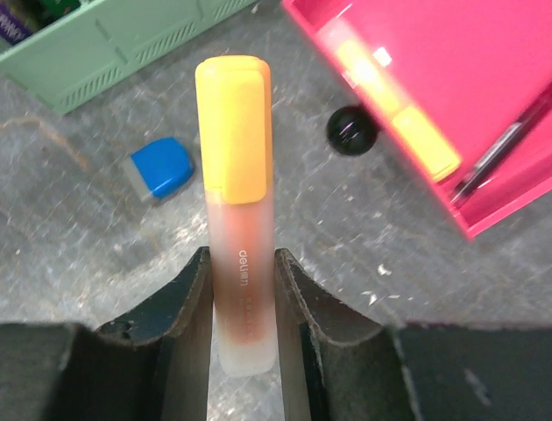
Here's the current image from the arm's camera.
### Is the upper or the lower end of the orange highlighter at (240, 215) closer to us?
Upper

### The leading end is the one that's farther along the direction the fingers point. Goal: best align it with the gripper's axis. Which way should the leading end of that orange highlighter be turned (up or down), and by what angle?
Turn it down by 59°

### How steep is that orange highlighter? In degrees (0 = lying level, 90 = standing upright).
29°

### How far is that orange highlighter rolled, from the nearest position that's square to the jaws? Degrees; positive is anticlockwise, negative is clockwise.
2

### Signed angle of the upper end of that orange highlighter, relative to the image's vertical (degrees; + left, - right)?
2

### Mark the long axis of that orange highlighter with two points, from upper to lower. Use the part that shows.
(234, 56) and (246, 376)

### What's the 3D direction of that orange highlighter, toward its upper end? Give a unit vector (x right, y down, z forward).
[-0.01, -0.94, -0.33]

